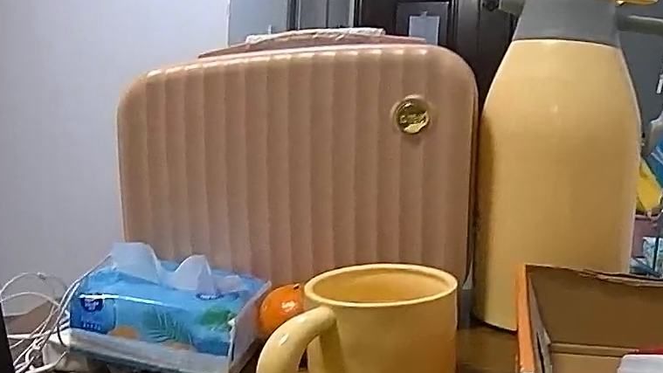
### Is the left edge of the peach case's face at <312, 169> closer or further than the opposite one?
further

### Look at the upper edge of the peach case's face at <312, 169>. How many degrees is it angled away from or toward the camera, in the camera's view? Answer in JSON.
{"direction": "toward", "degrees": 5}

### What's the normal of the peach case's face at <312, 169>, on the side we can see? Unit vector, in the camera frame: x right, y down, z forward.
(-0.19, 0.11, -0.98)

